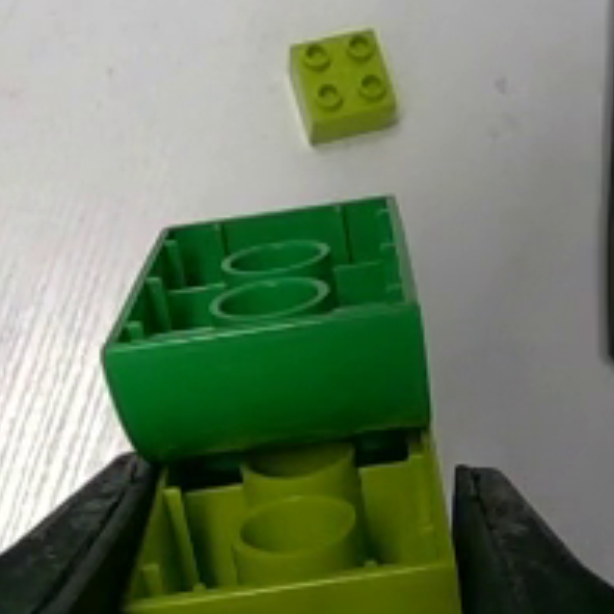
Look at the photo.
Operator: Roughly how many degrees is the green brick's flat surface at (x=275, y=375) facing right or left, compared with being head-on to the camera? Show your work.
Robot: Normal (right, down, forward): [0.04, 0.57, -0.82]
Result: right by 2 degrees
